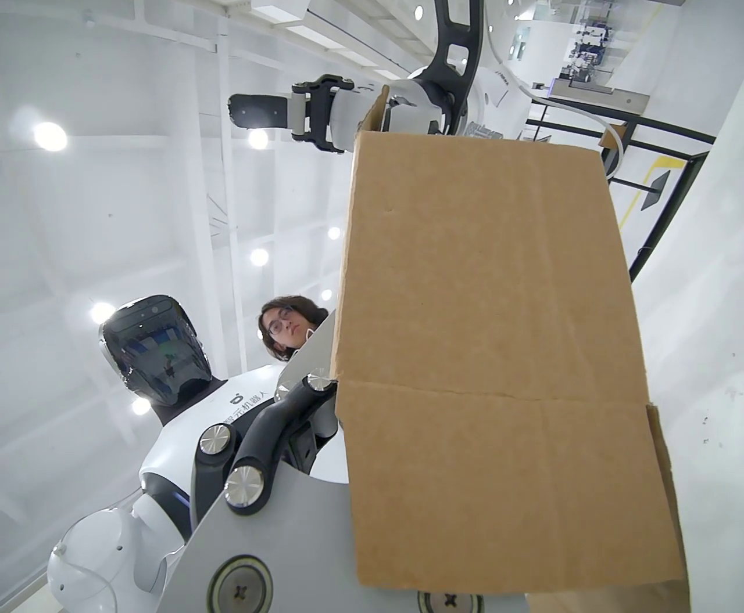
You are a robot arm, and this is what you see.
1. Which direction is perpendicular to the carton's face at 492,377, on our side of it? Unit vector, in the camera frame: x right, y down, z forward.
x=0.01, y=-0.32, z=-0.95
